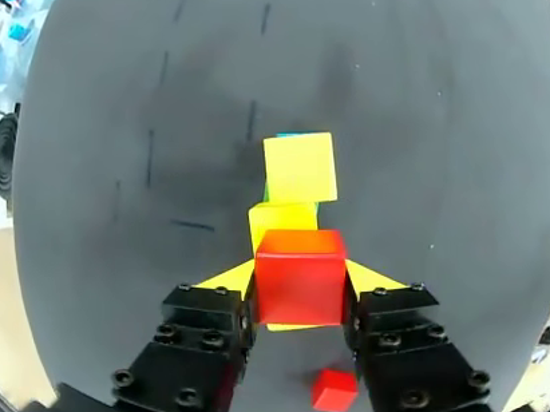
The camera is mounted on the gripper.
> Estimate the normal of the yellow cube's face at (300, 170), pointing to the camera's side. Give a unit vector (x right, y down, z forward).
(-0.07, 0.10, -0.99)
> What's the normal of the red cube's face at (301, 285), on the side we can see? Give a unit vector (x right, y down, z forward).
(-0.12, 0.23, -0.97)
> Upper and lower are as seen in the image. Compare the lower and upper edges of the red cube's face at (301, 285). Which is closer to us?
Upper.
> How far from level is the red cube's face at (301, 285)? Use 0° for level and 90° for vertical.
8 deg.
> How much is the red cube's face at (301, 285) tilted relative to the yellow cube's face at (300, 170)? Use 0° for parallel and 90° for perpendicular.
8 deg.
